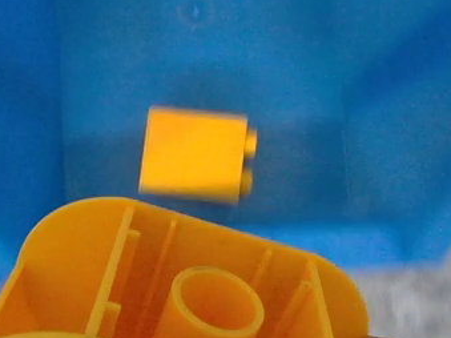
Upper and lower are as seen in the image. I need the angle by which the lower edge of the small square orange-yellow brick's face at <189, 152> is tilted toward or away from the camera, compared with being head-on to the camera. toward by 7 degrees
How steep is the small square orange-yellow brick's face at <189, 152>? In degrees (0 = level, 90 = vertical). 1 degree
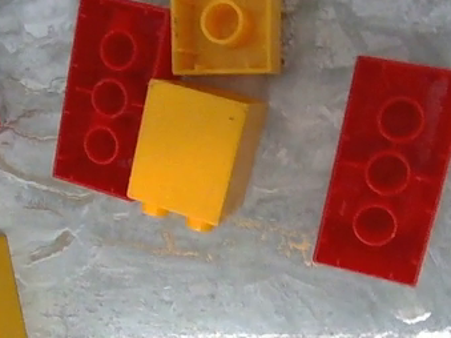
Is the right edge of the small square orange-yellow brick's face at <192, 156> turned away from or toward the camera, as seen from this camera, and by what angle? toward by 19 degrees
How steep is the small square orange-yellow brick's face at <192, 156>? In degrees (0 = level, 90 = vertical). 0 degrees
